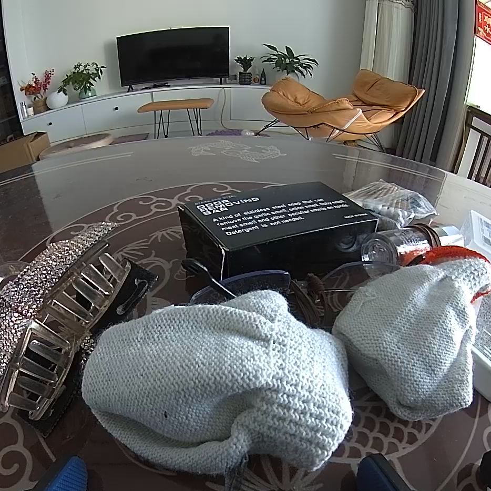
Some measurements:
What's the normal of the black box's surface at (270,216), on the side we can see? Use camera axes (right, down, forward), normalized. x=0.03, y=-0.83, z=-0.55
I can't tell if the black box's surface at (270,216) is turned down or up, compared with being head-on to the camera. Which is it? Up
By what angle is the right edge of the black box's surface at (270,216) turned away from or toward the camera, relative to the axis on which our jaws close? Toward the camera by 2 degrees
